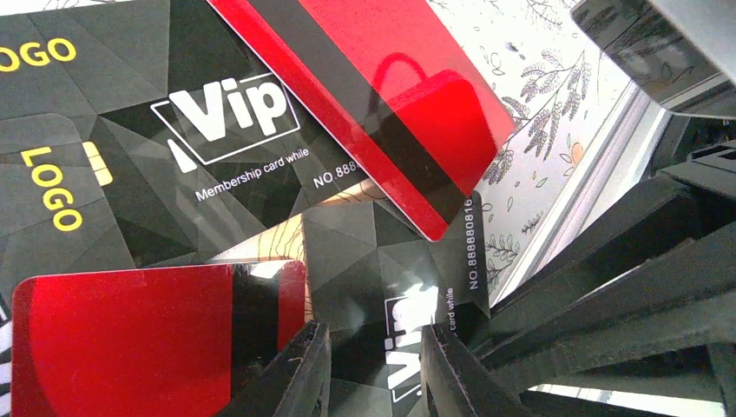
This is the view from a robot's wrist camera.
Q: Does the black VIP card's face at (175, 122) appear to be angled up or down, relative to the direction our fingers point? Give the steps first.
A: Normal (right, down, forward): [0.56, 0.00, -0.83]
Fingers: [0.02, -0.42, 0.91]
Result: up
